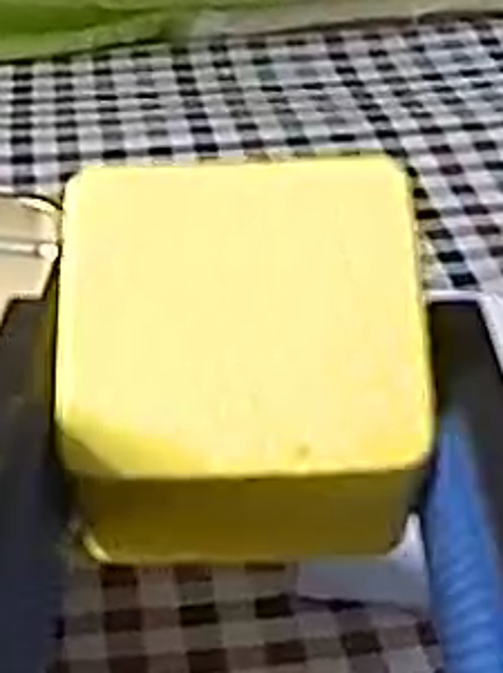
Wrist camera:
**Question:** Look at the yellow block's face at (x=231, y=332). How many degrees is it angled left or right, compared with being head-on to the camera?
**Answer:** 1° left

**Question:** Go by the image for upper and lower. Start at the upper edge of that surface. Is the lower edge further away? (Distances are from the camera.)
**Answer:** no

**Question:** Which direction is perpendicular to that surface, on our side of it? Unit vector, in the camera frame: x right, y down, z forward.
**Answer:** (-0.01, -0.38, -0.93)

